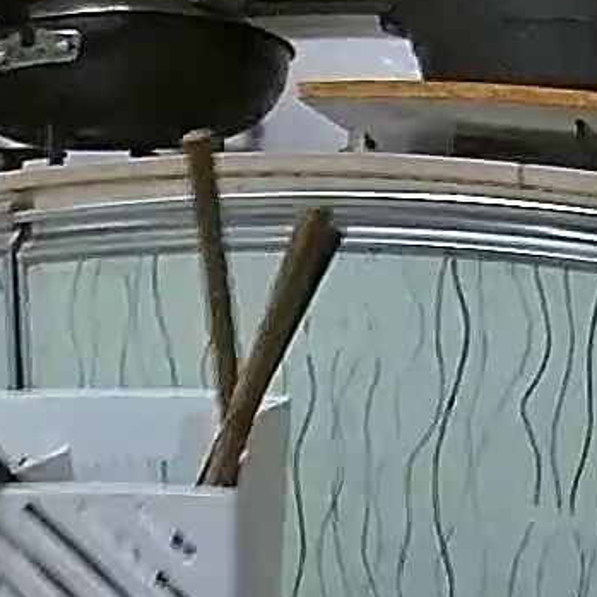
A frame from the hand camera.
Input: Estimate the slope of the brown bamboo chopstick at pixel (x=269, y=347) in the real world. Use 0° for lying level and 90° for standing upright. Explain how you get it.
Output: Ends: upper (x=329, y=210); lower (x=211, y=486)
Axis, lower to upper (right, down, forward): x=0.35, y=-0.84, z=-0.41
Up: x=0.04, y=-1.00, z=0.01
Result: 58 deg
